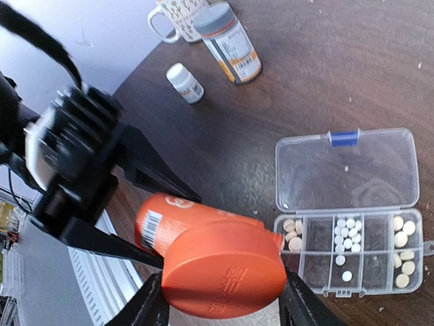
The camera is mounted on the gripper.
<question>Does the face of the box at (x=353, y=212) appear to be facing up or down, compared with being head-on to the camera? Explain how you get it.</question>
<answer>Normal (right, down, forward): [-0.49, -0.46, -0.74]
Result: Up.</answer>
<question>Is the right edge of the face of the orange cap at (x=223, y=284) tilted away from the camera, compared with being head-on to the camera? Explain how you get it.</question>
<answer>Normal (right, down, forward): [0.07, 0.36, -0.93]
Result: Yes.</answer>
